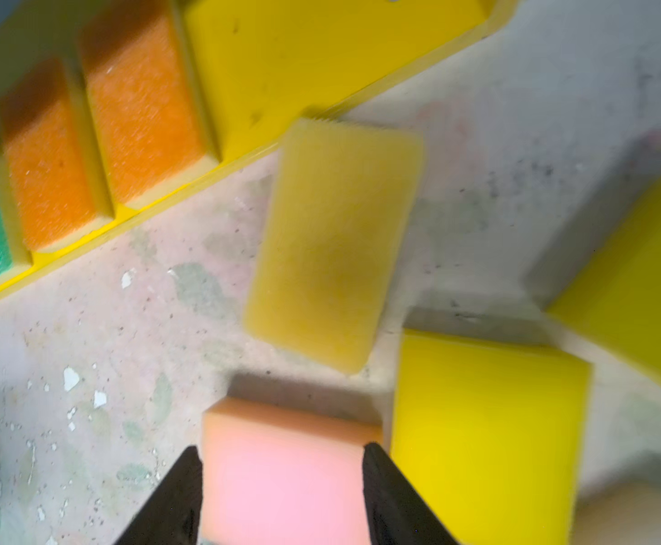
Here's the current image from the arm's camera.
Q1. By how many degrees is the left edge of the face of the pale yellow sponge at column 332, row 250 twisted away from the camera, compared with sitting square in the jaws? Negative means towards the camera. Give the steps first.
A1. Normal (right, down, forward): [-0.11, 0.01, -0.99]
Line between the fingertips: [0.98, 0.00, 0.18]
Result: 17

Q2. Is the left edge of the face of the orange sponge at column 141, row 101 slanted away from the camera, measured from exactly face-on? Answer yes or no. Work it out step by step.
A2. Normal (right, down, forward): [-0.18, 0.03, -0.98]
Result: yes

